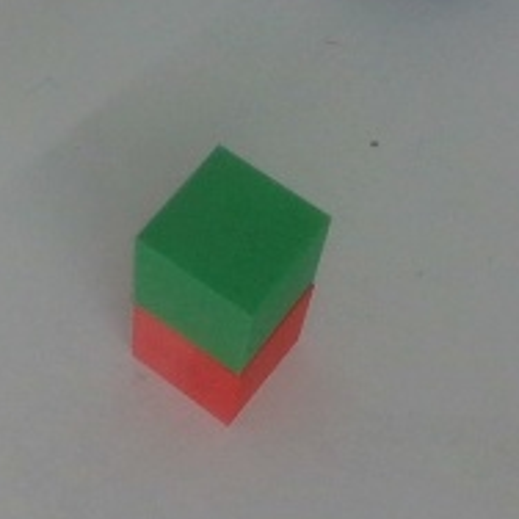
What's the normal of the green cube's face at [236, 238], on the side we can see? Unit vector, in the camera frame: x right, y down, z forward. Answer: x=0.05, y=-0.39, z=-0.92
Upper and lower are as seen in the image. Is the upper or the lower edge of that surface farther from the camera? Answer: upper
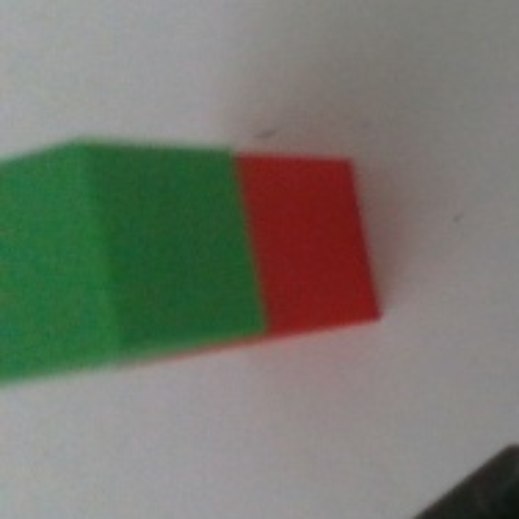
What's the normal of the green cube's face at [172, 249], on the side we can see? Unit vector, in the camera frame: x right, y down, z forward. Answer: x=0.81, y=-0.16, z=-0.56
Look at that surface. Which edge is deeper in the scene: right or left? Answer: right
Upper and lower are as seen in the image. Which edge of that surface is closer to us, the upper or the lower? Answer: lower
